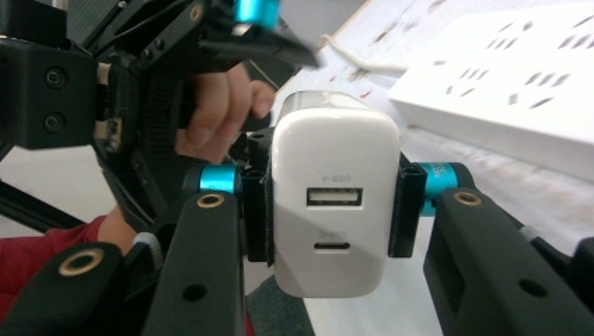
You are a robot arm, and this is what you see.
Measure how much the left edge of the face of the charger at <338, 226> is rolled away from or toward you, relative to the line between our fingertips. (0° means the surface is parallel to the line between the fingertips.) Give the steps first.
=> Normal (right, down, forward): [-0.01, 0.31, -0.95]
Line between the fingertips: [1.00, 0.01, 0.01]
Result: Away from me by 1 deg.
